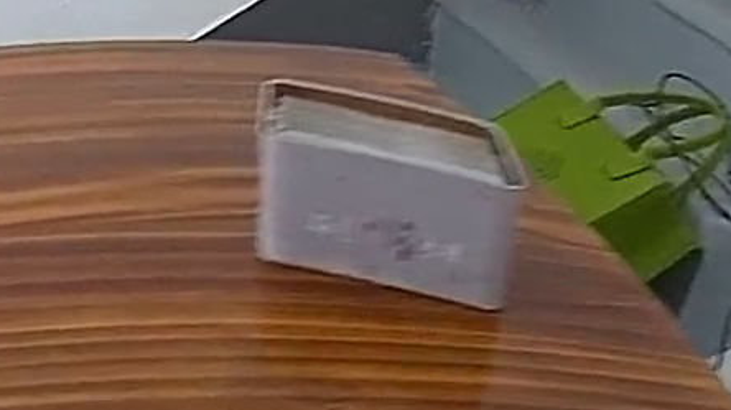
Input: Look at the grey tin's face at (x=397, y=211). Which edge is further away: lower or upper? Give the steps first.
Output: Normal (right, down, forward): x=0.00, y=0.37, z=-0.93
Result: the lower edge
